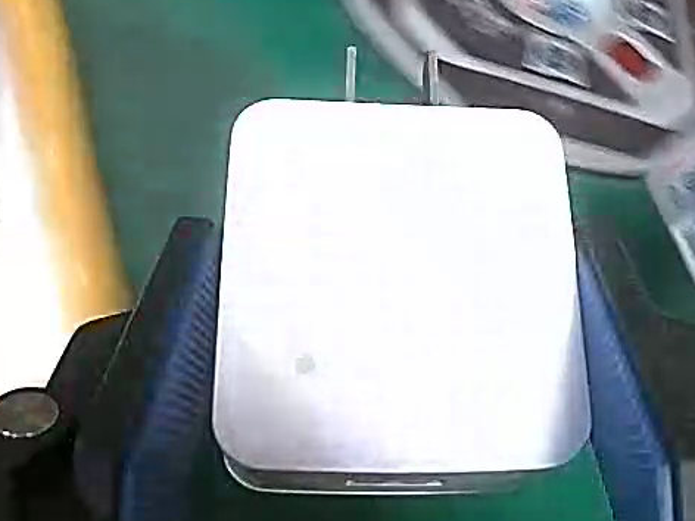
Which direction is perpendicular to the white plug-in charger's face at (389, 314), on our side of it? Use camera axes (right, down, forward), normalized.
[0.06, -0.29, -0.95]
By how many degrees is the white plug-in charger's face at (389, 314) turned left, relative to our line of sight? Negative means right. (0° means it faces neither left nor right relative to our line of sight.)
-6
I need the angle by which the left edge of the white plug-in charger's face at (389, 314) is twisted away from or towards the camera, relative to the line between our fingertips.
Towards by 5°.
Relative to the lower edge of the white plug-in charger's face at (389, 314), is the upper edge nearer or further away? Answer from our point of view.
Further away.
